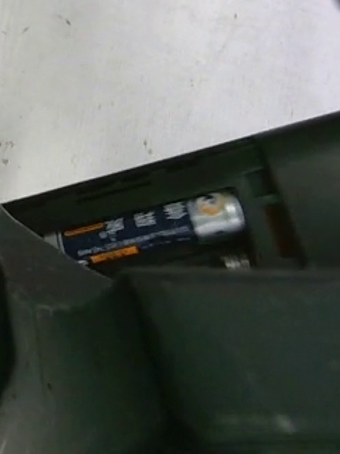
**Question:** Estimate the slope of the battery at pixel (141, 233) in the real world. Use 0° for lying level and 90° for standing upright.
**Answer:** 37°.

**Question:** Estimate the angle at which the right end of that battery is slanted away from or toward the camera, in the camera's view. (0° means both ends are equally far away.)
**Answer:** Toward by 7°.

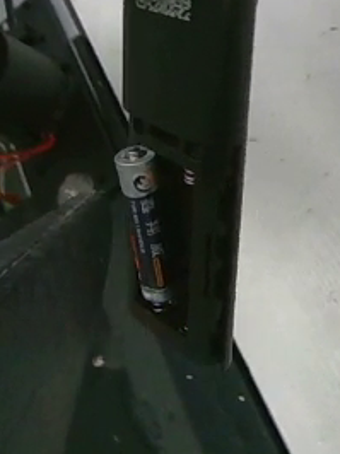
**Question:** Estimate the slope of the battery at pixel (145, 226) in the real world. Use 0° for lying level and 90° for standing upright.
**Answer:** 40°.

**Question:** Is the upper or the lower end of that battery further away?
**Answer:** Lower.

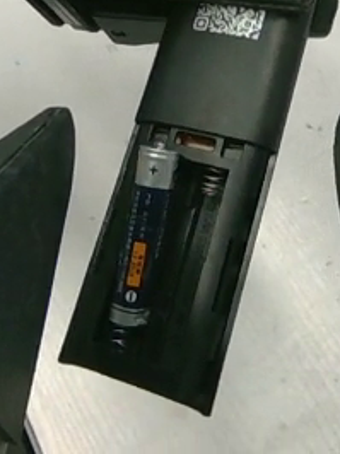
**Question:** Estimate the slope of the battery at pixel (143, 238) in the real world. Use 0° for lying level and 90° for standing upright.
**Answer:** 17°.

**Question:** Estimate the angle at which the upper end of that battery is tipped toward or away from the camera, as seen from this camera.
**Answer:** Toward by 2°.

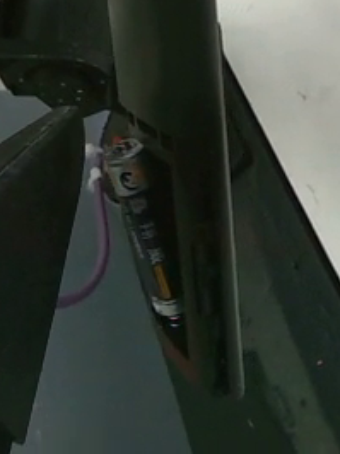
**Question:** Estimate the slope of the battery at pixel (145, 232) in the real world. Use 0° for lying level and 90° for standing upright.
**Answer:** 38°.

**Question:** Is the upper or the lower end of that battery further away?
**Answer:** Lower.

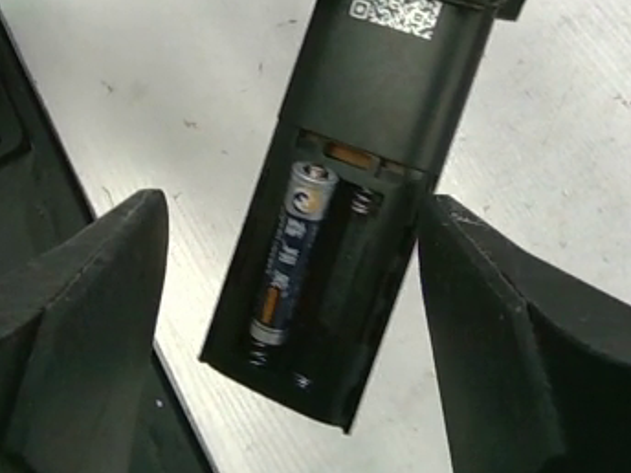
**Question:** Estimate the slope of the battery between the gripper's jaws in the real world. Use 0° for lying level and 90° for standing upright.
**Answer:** 19°.

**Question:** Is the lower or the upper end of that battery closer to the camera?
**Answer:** Upper.

